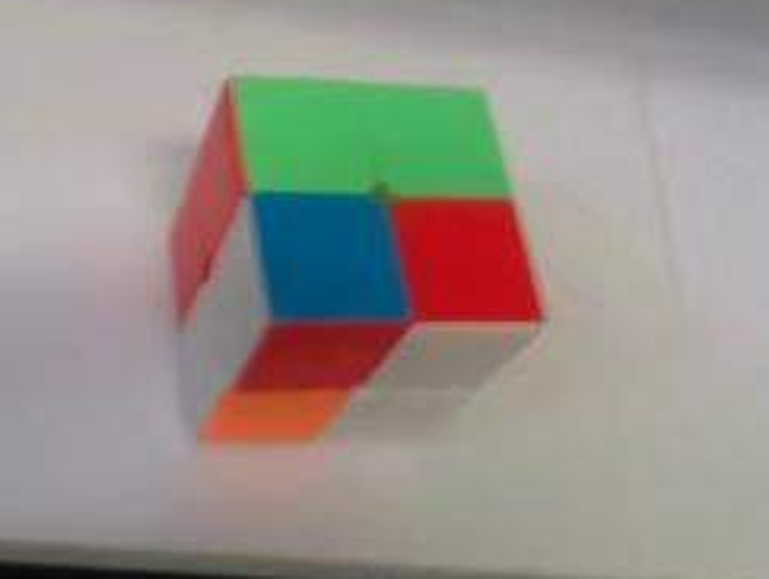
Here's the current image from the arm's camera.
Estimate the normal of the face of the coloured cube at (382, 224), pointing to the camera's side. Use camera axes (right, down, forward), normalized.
[0.38, -0.51, -0.78]

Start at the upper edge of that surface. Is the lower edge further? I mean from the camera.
No

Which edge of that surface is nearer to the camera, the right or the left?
Left

